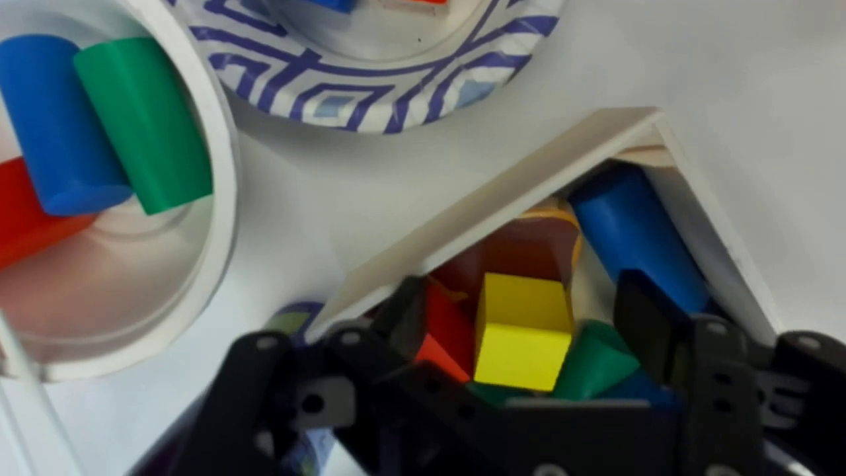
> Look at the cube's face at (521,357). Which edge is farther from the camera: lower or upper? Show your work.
Normal (right, down, forward): (-0.07, 0.46, -0.89)
Result: The lower edge
